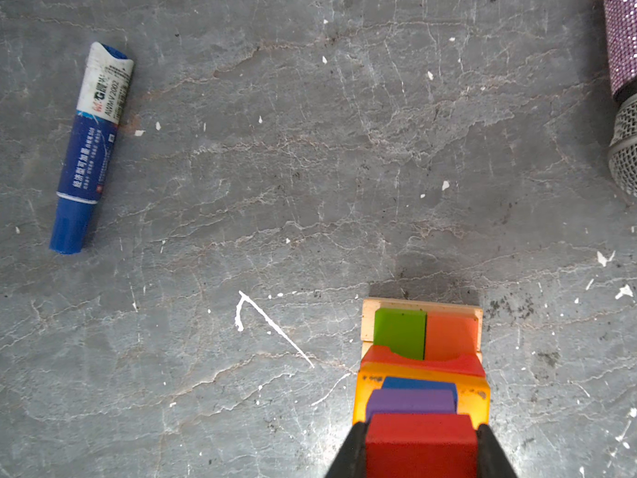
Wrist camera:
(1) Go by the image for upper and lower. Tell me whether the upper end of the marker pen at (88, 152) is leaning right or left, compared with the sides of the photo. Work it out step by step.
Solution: Ends: upper (111, 47); lower (66, 254)
Result: Right.
